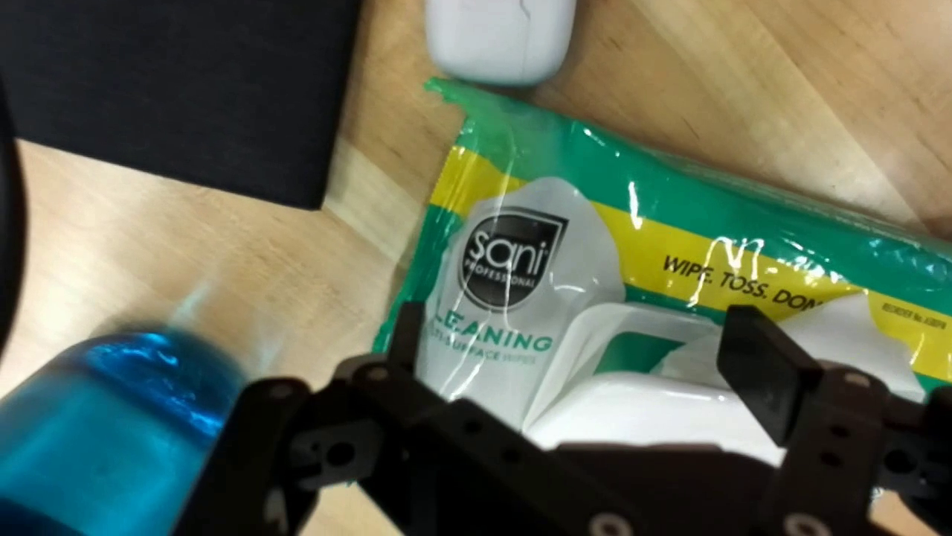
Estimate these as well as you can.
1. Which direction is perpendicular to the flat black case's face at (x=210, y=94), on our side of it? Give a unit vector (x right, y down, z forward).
[0.03, 0.32, -0.95]
